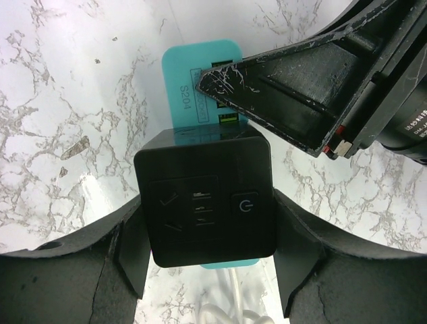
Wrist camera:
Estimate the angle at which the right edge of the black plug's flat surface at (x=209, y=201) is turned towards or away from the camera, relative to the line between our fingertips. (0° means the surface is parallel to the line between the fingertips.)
2 deg away
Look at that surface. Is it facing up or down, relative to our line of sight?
down
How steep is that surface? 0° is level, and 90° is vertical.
14 deg
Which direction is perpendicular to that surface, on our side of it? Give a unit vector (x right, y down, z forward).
x=0.03, y=0.22, z=-0.98
